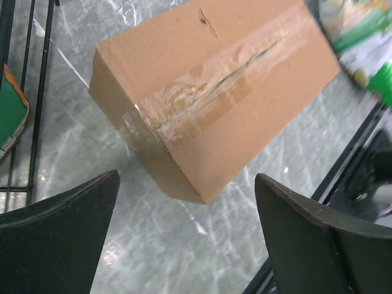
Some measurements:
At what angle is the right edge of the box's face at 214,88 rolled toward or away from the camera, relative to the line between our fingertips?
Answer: 26° away from the camera
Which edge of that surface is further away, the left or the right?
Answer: the right edge
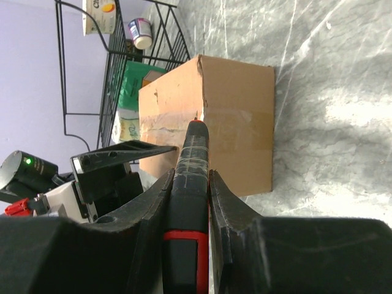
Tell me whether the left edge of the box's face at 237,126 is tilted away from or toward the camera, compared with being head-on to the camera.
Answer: toward the camera
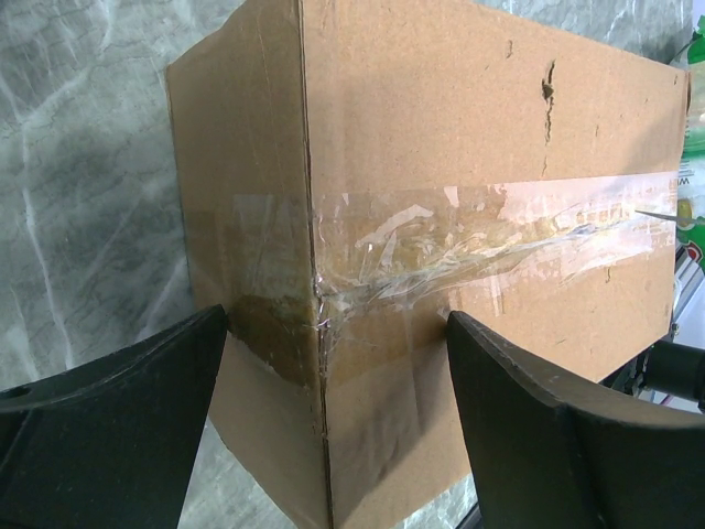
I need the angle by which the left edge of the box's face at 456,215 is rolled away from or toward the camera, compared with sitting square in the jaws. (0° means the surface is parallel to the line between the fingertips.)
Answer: 38° toward the camera
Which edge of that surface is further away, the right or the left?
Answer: the right edge
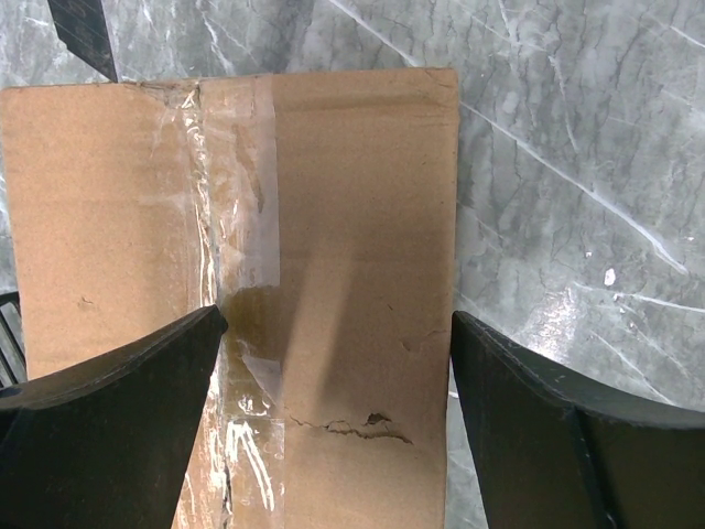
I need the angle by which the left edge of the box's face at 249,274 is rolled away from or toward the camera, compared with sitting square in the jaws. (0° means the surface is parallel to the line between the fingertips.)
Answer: 12° away from the camera
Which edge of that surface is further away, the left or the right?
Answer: the left edge
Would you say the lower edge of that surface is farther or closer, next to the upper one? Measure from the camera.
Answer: farther
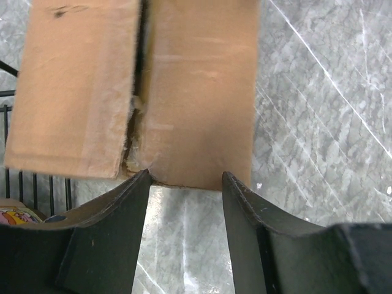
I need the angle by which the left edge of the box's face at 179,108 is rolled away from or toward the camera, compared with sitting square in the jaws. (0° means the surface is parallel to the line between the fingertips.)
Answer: 2° toward the camera
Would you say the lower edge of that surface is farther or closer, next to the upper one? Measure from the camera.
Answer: closer
